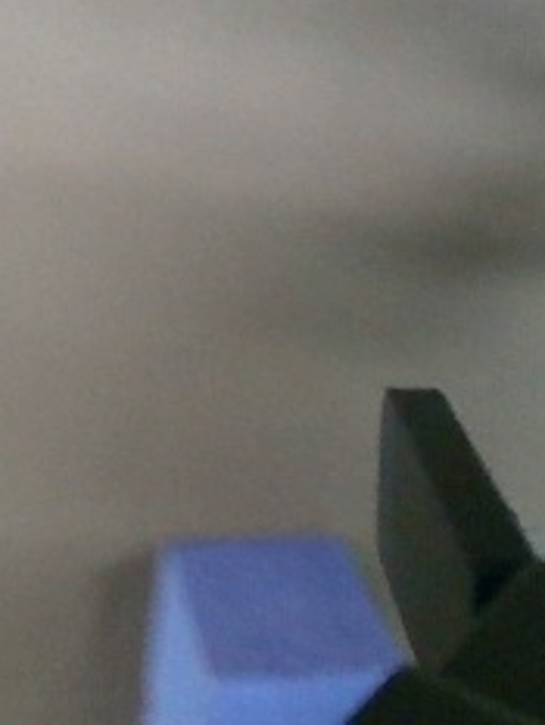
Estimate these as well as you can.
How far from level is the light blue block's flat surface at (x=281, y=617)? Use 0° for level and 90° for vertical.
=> 88 degrees.
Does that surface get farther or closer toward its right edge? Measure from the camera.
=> Farther.
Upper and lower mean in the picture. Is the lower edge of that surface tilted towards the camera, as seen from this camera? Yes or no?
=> Yes.
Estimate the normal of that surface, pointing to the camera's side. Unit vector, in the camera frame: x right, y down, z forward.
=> x=0.08, y=-0.89, z=-0.45
